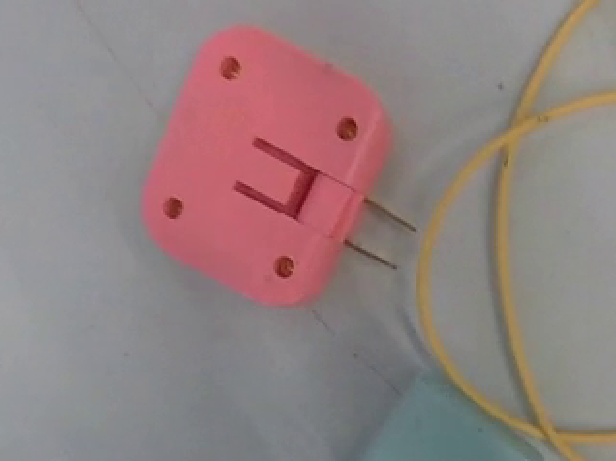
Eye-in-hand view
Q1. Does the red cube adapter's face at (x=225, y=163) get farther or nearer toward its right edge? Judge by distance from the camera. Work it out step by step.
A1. Normal (right, down, forward): (-0.27, -0.08, -0.96)
Result: nearer

